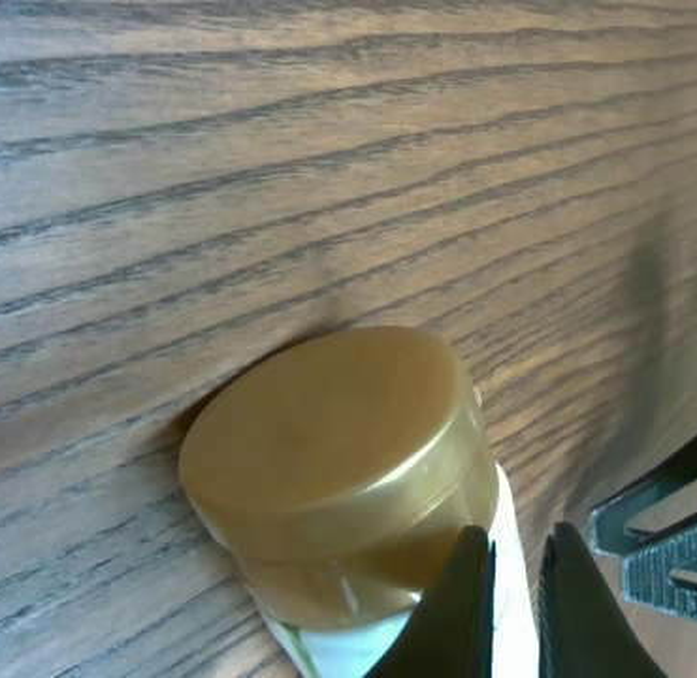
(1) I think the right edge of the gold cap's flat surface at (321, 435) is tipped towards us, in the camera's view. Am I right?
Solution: Yes
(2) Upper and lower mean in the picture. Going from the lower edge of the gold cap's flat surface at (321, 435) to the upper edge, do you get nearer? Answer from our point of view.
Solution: No
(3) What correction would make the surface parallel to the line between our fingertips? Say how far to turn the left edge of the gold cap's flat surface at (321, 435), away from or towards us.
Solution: Turn it towards us by 8 degrees
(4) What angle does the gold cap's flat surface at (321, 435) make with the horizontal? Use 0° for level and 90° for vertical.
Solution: 83 degrees
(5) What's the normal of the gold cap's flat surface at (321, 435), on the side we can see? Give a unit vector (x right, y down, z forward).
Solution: x=-0.28, y=-0.78, z=-0.56
